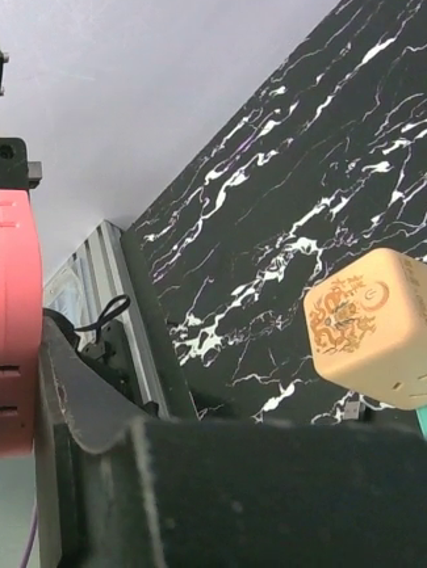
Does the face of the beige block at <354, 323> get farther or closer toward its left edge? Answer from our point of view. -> farther
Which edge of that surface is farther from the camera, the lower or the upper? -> the upper edge
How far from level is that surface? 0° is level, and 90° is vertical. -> 11°
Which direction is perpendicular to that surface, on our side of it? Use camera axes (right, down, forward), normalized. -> x=-0.79, y=-0.34, z=-0.51
